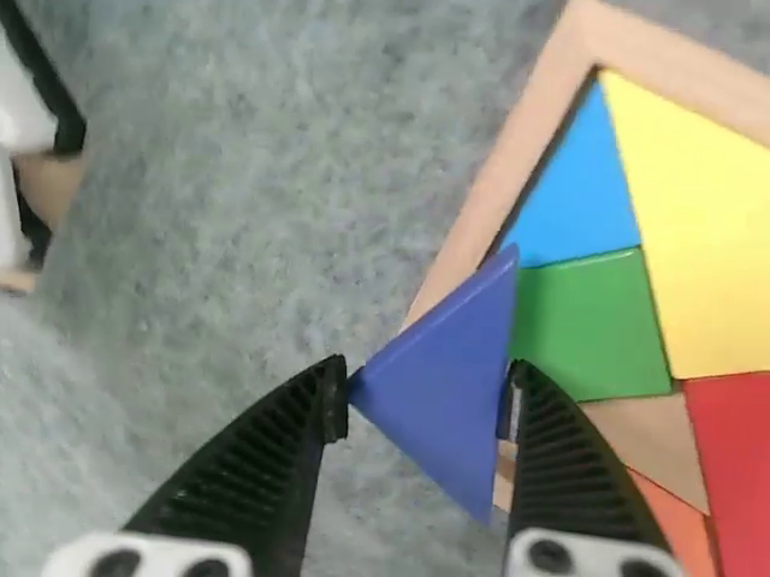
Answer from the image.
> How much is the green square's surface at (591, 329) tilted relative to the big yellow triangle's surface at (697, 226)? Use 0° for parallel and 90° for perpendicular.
0°.
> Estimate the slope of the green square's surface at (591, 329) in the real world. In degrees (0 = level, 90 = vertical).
1°.
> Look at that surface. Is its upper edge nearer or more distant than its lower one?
Nearer.
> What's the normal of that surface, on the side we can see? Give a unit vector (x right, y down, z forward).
x=-0.37, y=0.35, z=-0.86
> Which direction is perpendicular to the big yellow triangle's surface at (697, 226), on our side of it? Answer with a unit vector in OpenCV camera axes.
x=-0.37, y=0.34, z=-0.86
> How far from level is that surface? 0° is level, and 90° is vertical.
1°.
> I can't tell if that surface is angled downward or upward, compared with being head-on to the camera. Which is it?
Down.
